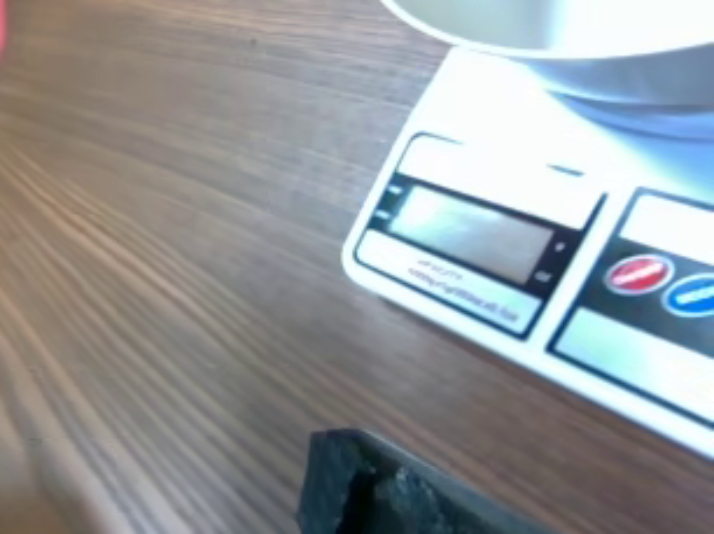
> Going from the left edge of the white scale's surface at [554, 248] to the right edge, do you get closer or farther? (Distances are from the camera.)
closer
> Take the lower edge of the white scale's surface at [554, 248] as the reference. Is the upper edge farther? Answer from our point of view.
yes
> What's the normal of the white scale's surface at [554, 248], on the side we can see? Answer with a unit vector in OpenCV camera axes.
[-0.53, -0.21, -0.82]
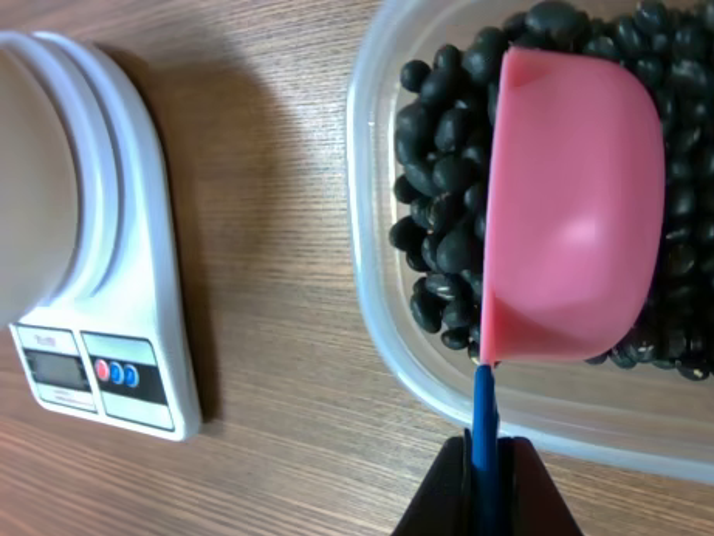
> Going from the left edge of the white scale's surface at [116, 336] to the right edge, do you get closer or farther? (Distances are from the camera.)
closer
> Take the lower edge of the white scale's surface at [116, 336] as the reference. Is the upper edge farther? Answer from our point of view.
no
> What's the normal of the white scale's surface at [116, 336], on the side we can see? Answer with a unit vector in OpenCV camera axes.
[-0.61, 0.23, -0.76]
